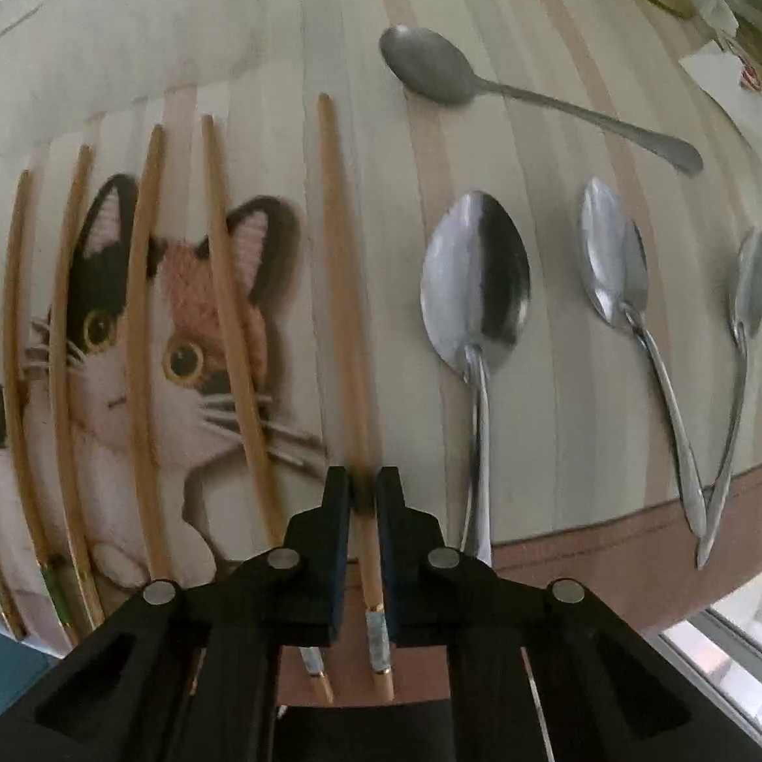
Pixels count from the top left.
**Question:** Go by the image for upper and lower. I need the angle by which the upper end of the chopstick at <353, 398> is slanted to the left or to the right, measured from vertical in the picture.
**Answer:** 5° left

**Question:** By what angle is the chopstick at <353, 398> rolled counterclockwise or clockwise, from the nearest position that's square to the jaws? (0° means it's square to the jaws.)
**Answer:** 6° CCW

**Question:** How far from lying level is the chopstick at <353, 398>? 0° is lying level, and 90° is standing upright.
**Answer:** 1°

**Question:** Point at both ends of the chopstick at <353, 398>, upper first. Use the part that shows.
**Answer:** <327, 93> and <386, 701>

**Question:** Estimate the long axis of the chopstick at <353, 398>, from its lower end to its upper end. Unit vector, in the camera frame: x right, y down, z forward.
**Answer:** [-0.09, -1.00, -0.02]

